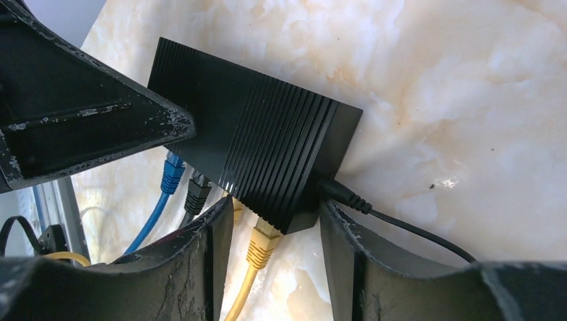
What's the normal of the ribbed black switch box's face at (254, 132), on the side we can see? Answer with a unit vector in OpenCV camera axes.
[-0.55, -0.01, -0.83]
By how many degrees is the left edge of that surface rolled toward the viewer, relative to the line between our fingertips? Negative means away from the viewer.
-34
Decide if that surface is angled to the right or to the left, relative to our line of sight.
To the left
